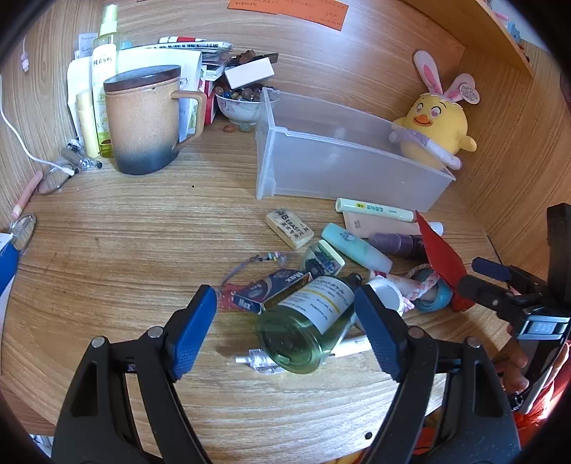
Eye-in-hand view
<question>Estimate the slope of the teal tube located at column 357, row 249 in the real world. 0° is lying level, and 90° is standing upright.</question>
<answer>0°</answer>
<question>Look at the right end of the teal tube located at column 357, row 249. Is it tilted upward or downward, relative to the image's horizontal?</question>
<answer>down</answer>
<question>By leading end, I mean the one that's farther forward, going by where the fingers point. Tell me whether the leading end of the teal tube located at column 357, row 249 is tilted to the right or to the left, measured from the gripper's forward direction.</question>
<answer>left</answer>
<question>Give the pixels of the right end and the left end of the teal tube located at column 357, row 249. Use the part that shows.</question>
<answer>column 390, row 271 and column 323, row 229</answer>
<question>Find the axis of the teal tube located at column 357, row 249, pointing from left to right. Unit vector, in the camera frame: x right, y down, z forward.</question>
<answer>x=0.83, y=0.52, z=-0.21</answer>
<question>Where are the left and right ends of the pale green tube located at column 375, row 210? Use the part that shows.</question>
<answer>column 335, row 203 and column 414, row 217</answer>
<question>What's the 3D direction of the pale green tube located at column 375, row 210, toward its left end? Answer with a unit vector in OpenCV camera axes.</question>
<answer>x=-0.98, y=-0.10, z=-0.18</answer>
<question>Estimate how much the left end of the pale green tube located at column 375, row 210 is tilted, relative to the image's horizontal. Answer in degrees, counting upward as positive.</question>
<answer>10</answer>
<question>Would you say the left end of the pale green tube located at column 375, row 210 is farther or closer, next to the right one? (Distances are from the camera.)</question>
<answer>closer</answer>
